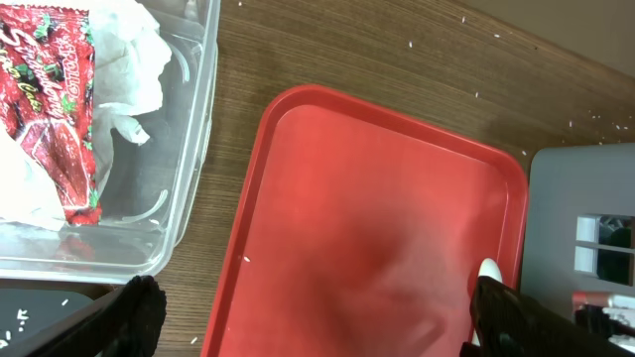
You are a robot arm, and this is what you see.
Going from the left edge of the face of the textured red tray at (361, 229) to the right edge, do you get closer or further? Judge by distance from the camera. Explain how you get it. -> Normal (right, down, forward): x=0.29, y=-0.04, z=-0.96
Result: Further
